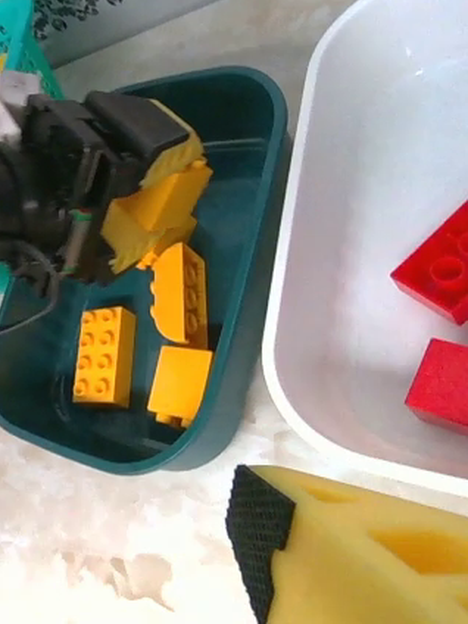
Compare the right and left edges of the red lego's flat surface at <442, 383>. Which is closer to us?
Right
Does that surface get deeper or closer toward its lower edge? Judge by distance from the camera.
Closer
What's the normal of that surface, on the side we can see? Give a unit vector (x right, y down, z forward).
x=-0.41, y=-0.31, z=-0.86
